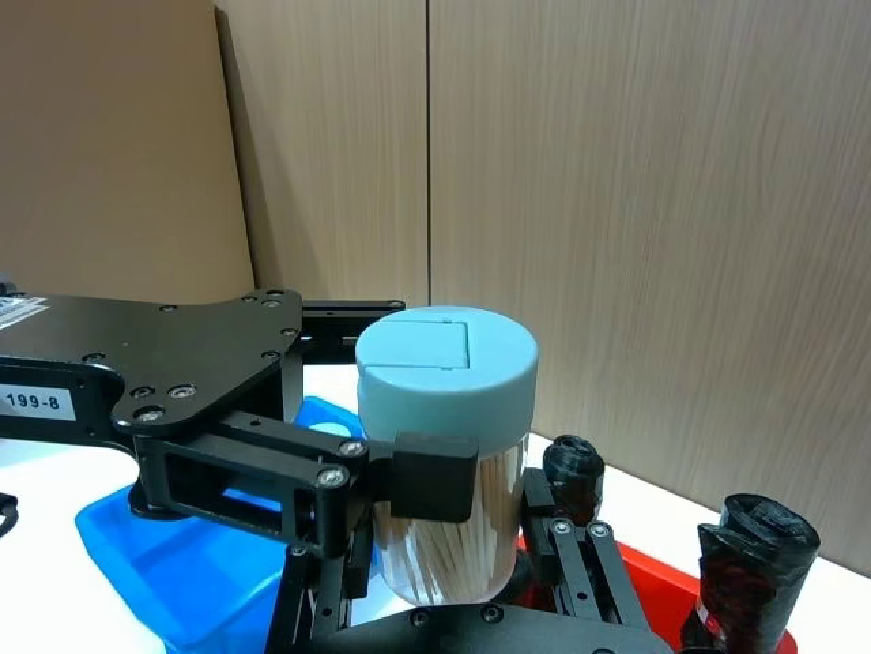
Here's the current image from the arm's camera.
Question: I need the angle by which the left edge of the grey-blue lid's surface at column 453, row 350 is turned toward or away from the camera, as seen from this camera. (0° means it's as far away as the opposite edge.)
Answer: Toward by 5 deg

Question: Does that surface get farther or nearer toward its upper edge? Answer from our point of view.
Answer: Farther

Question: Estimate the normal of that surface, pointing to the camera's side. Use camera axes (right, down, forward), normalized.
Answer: [0.02, -0.89, -0.46]

